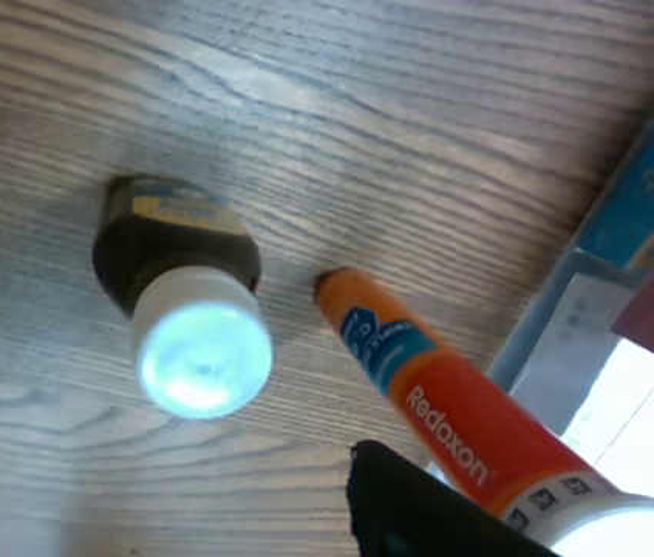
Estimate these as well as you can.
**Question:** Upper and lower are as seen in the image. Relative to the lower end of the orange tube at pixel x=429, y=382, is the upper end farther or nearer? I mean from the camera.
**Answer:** farther

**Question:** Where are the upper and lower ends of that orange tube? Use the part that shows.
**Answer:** x=327, y=272 and x=561, y=524

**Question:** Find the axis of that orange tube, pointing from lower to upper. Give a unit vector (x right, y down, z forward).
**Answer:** (-0.36, -0.41, 0.84)

